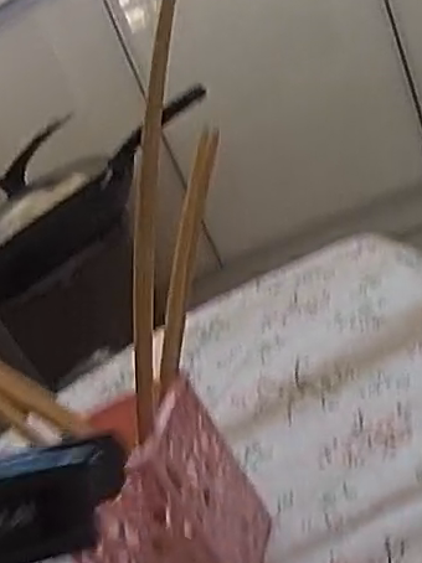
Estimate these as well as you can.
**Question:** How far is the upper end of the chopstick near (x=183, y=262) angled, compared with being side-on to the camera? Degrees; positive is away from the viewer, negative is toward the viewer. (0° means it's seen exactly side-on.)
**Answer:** 5

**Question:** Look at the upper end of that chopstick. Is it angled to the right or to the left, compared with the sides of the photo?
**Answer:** to the right

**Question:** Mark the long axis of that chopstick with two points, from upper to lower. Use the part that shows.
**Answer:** (x=211, y=128) and (x=165, y=400)

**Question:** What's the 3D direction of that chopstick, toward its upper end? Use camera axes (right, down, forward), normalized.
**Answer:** [0.11, -0.99, 0.06]

